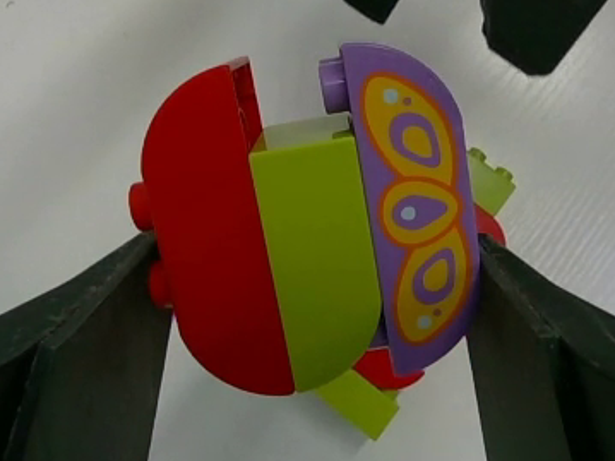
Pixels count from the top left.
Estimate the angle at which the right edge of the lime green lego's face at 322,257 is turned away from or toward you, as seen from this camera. Toward by 3°
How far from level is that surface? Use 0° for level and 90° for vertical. 24°
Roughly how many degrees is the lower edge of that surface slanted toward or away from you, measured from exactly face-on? Away by 21°
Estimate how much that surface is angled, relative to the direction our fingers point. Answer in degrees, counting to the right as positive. -1
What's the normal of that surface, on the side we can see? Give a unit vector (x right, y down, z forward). [-0.07, 0.32, -0.95]
